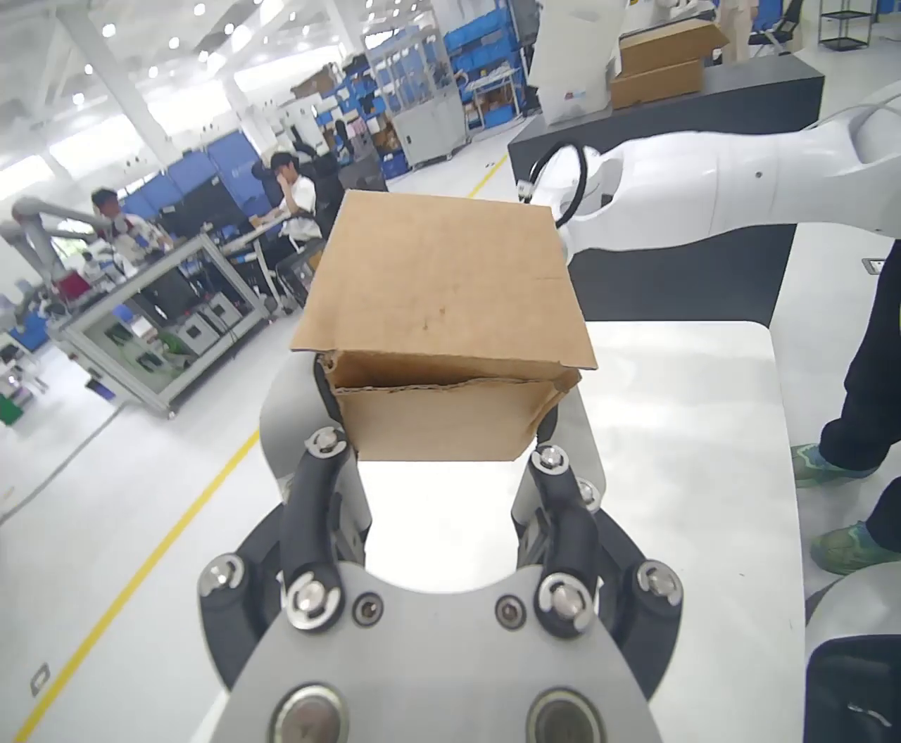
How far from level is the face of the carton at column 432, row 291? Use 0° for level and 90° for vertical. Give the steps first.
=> Normal (right, down, forward): [0.09, -0.54, -0.84]
Up: [-0.36, -0.69, -0.63]
Result: 30 degrees
